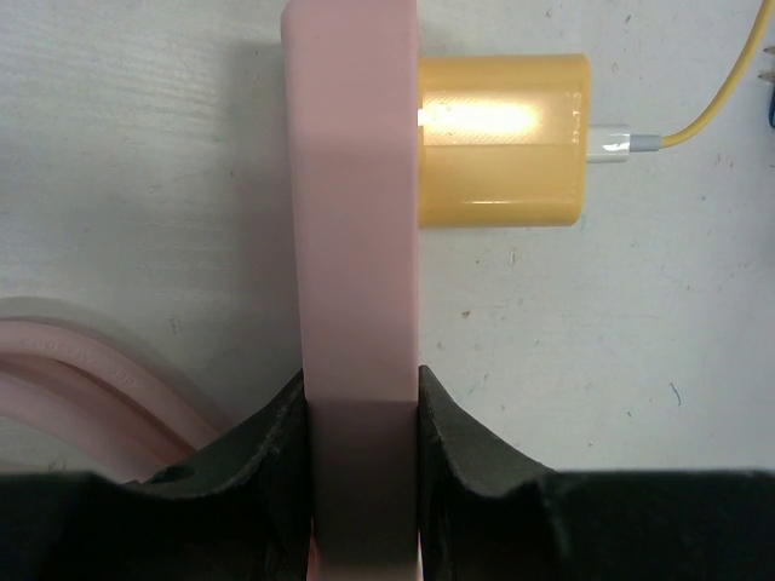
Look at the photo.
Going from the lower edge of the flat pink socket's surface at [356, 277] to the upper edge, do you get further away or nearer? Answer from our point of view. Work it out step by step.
Normal (right, down, forward): (0.03, 0.22, -0.98)
Result: nearer
